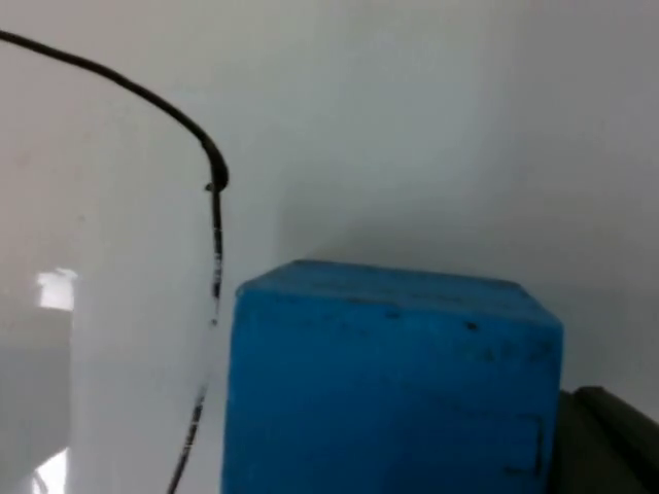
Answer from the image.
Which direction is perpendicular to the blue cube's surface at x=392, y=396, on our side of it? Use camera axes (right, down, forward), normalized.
(-0.15, 0.04, -0.99)
